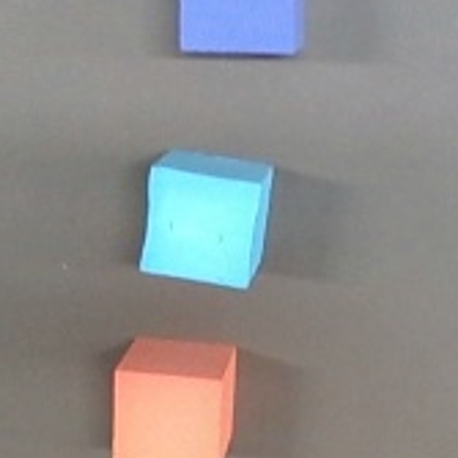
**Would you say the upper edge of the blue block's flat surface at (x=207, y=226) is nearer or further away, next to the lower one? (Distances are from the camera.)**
Nearer.

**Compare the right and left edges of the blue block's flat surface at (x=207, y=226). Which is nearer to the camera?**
The right edge.

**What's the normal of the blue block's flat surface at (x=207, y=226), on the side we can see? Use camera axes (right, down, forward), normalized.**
[-0.19, 0.21, -0.96]

